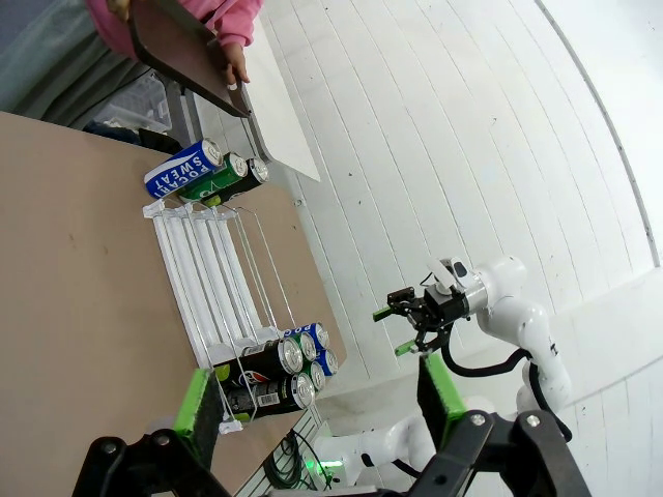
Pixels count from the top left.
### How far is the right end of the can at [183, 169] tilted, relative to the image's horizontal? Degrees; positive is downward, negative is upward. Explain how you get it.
Ends: right [220, 149]; left [146, 189]
Result: -29

